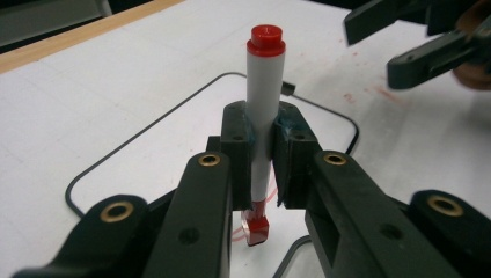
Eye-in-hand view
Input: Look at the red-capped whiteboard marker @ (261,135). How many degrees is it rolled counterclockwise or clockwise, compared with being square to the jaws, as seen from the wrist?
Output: clockwise by 1°
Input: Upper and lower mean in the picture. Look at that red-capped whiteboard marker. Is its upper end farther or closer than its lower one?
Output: closer
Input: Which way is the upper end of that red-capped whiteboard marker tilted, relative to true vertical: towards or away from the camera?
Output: away from the camera
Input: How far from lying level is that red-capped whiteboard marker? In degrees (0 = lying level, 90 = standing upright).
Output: 73°
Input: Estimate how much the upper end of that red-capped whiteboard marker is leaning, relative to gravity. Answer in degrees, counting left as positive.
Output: 3
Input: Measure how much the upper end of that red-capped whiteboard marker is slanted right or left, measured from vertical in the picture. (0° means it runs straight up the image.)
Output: right by 3°
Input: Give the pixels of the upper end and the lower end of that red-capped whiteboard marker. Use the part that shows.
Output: (267,24) and (256,245)
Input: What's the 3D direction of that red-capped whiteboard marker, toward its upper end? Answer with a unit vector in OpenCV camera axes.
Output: [0.01, -0.87, -0.49]
